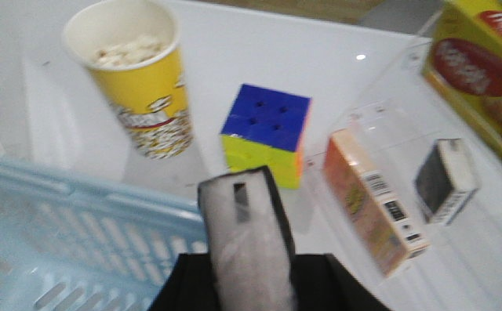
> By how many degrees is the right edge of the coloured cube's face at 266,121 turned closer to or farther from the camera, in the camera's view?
3 degrees farther from the camera
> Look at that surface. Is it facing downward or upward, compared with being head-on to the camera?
upward
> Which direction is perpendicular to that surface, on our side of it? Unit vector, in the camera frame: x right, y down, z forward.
(0.01, -0.59, -0.81)
